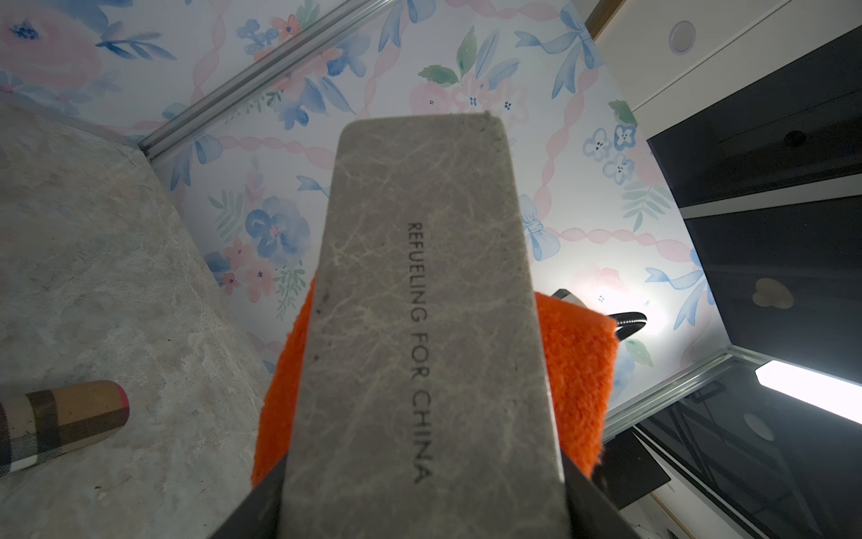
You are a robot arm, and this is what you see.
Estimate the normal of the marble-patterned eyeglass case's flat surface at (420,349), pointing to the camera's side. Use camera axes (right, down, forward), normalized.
x=-0.02, y=-0.45, z=-0.89
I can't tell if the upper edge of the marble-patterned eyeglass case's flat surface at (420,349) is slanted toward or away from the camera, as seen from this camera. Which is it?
Away.
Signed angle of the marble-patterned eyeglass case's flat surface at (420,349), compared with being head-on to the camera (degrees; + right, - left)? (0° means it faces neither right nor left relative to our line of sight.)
-3
